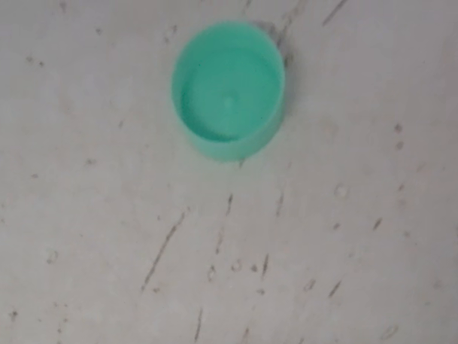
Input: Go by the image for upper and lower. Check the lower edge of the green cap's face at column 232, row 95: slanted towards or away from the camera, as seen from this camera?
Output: towards
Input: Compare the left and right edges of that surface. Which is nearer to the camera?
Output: right
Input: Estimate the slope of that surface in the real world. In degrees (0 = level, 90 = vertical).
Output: 8°
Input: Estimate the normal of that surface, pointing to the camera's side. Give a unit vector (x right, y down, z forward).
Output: (-0.20, -0.32, -0.93)
